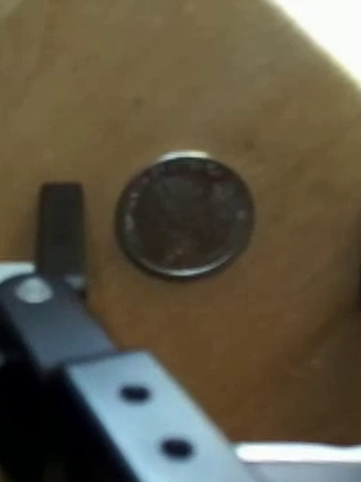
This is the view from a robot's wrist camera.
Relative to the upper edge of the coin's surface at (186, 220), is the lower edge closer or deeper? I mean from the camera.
Deeper.
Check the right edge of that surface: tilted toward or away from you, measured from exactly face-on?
Away.
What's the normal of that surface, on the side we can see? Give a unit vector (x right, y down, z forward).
(0.13, 0.45, -0.88)
